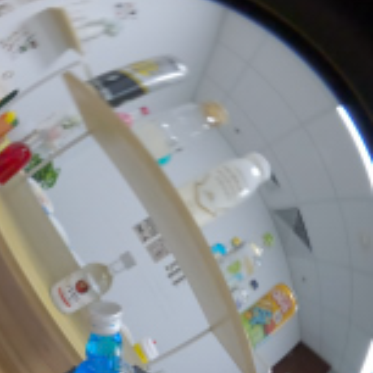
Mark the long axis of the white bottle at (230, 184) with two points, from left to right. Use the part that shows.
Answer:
(191, 208) and (267, 161)
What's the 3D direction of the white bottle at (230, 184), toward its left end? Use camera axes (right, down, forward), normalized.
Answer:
x=-0.78, y=0.47, z=-0.42
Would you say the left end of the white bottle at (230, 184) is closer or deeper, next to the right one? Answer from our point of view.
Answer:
closer
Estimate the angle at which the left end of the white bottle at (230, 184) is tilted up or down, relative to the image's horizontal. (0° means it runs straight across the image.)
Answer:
down by 32°
